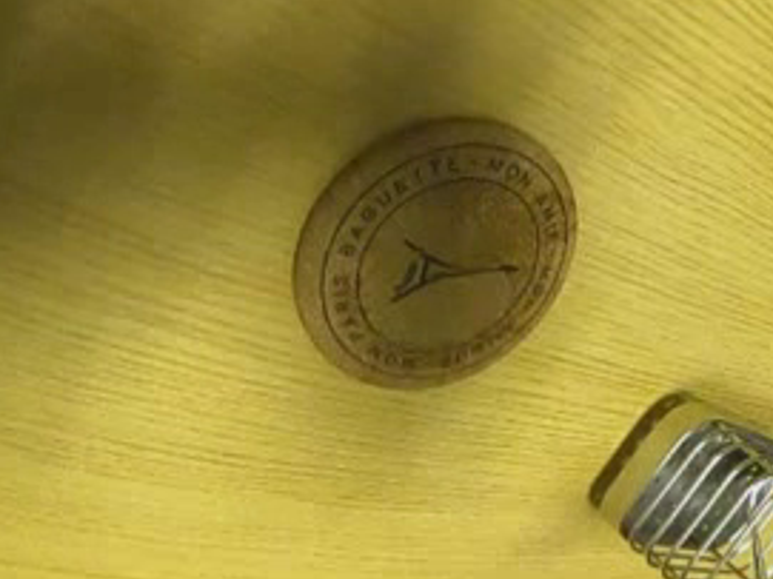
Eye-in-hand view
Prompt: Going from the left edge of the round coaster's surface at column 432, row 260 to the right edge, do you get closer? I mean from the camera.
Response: No

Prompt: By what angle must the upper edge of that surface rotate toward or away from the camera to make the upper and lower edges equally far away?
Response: Turn it away from the camera by 30°

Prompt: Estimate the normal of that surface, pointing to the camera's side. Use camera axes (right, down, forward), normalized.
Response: [0.41, 0.47, -0.78]

